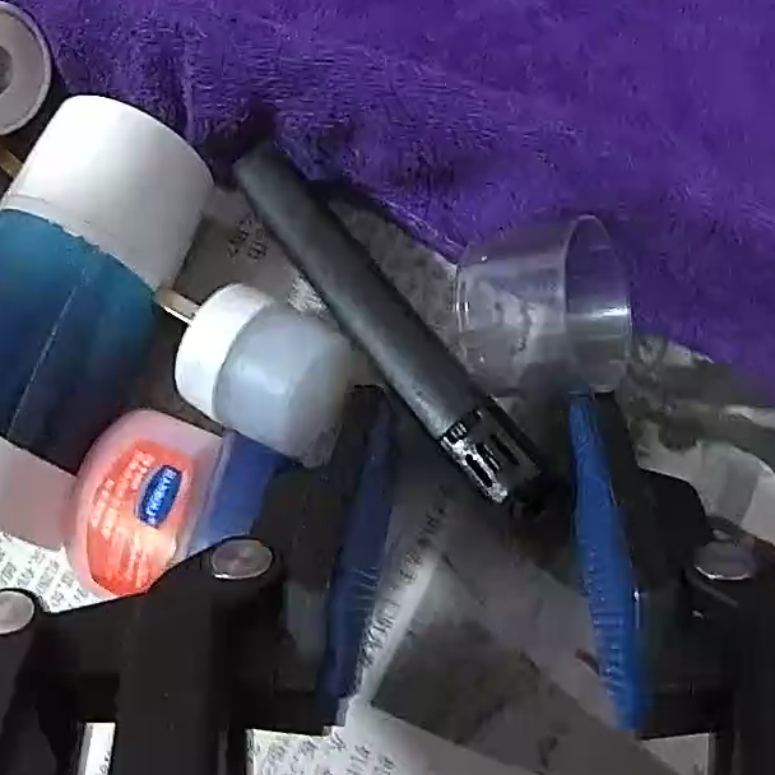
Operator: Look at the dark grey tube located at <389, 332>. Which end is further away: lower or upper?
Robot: upper
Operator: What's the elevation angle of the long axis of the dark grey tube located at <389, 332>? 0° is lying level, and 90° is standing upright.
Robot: 0 deg
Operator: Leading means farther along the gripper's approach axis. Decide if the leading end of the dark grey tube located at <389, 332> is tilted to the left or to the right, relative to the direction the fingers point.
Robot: left
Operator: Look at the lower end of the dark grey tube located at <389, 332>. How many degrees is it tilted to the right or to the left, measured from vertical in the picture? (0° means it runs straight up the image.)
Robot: 39 deg right
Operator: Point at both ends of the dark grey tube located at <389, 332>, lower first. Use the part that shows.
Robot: <536, 505> and <249, 154>
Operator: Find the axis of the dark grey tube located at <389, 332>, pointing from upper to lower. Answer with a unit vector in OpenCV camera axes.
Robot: (0.58, 0.74, -0.34)
